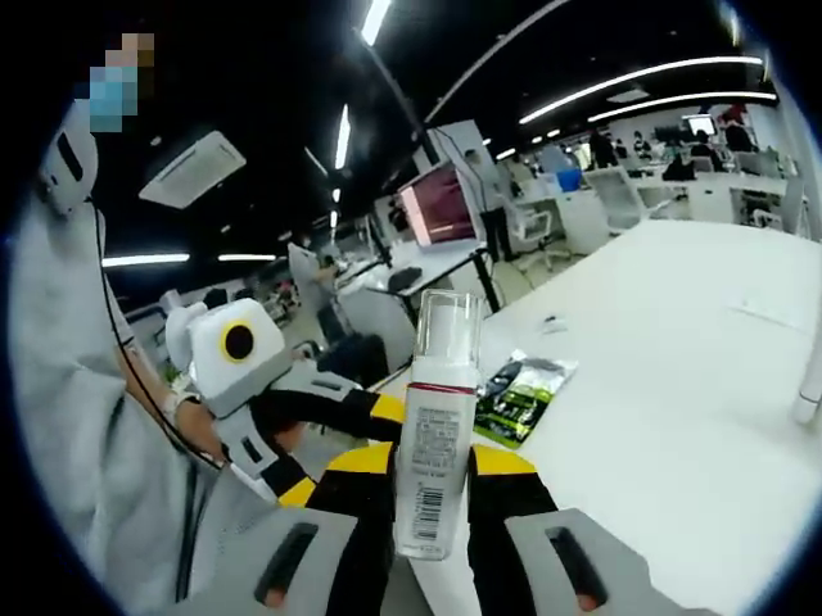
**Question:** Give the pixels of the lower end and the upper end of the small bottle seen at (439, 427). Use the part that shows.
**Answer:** (419, 558) and (454, 292)

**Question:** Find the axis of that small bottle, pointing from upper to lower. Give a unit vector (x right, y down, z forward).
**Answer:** [-0.13, 0.97, -0.22]

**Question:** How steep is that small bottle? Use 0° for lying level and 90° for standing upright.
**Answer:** 47 degrees

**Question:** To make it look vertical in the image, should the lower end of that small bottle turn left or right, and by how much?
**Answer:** turn it right by 8 degrees

